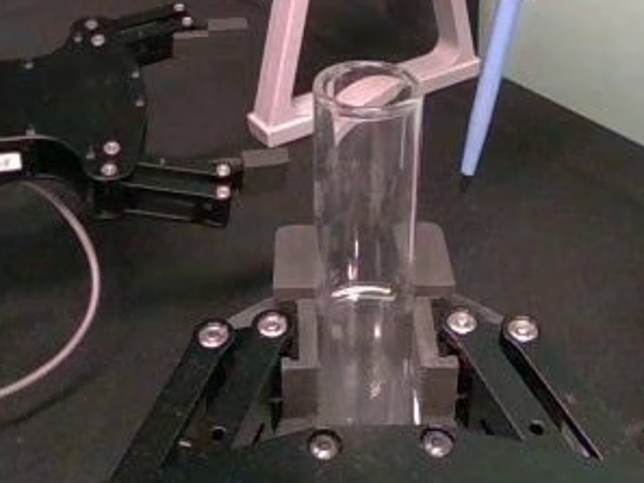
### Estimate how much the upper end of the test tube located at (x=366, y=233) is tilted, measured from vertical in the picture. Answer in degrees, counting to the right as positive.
0

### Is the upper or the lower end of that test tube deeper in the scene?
the lower end

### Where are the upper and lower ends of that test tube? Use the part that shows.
(x=365, y=61) and (x=367, y=424)

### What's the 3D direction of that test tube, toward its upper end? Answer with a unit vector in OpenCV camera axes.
[-0.02, -0.82, -0.57]

